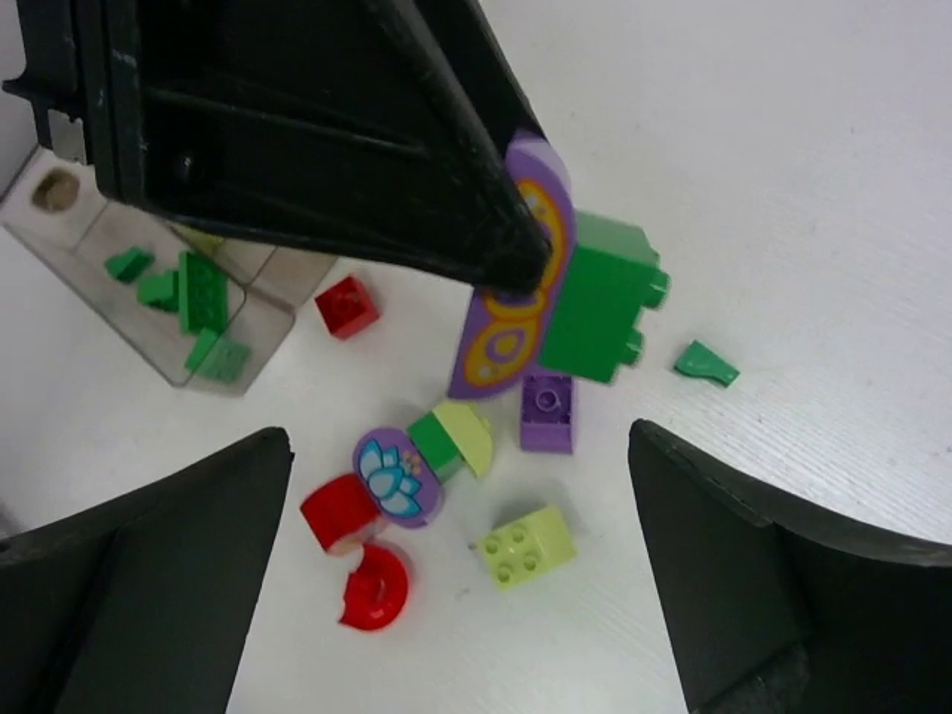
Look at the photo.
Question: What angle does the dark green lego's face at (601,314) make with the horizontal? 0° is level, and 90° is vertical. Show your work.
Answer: Normal (right, down, forward): x=-0.12, y=0.46, z=-0.88
Up: x=-0.25, y=-0.20, z=-0.95
Result: 39°

